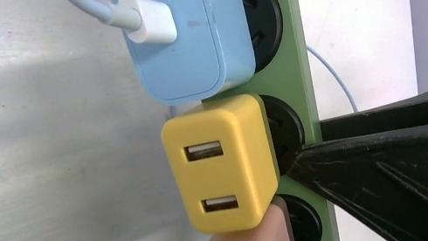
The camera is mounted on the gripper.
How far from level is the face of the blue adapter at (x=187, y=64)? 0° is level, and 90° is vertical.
58 deg
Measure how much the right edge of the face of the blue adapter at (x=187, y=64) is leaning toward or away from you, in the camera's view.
19 deg toward
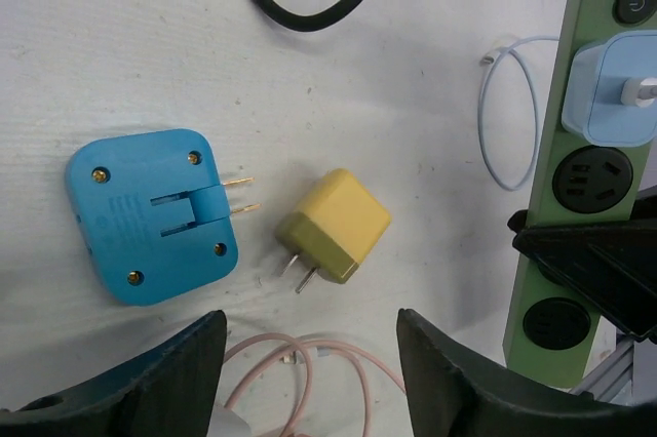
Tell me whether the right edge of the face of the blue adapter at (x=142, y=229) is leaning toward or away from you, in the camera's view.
away
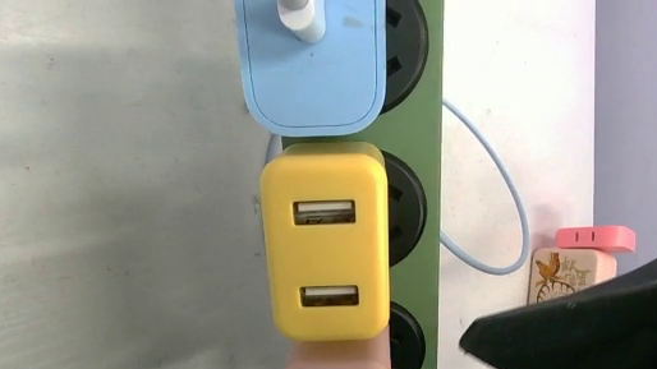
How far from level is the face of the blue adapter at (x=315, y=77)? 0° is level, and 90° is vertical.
48 deg
